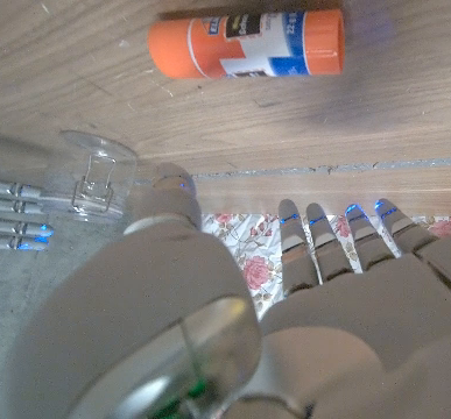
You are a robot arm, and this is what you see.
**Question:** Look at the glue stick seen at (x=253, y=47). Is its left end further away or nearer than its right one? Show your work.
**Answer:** Ends: left (x=150, y=52); right (x=342, y=43)
Axis, right to left (right, down, forward): (-0.85, -0.05, 0.53)
Result: Further away.

